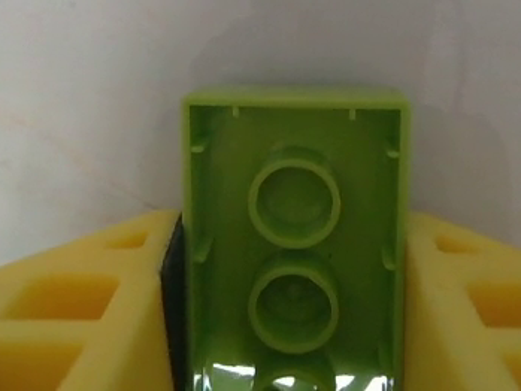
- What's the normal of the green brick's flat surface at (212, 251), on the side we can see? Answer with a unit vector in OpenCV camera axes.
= [-0.11, 0.30, -0.95]
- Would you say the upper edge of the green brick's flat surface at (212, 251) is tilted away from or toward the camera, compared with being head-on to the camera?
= Toward the camera
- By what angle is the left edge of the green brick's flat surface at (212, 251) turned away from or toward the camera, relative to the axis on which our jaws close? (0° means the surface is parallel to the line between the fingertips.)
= Away from the camera by 4°
